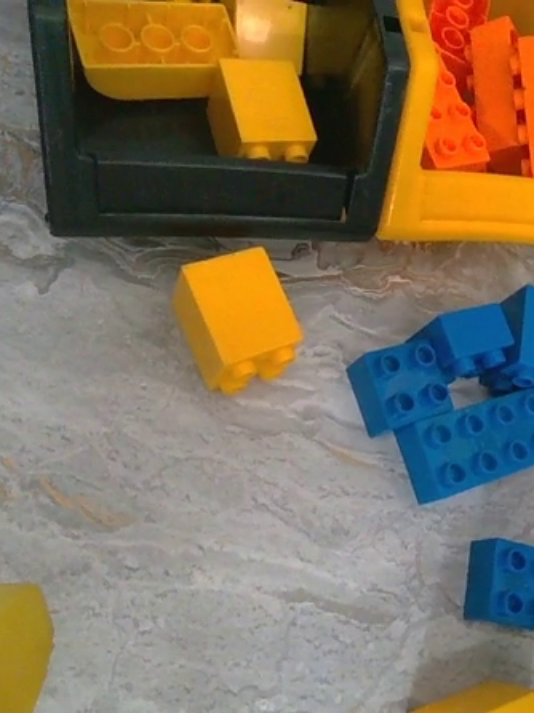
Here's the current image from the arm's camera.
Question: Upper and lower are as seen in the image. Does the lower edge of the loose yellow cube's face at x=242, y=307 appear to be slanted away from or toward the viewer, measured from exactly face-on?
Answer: toward

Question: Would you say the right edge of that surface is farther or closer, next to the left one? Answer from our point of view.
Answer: farther

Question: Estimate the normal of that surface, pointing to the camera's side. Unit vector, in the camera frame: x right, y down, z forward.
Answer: x=0.23, y=-0.32, z=-0.92

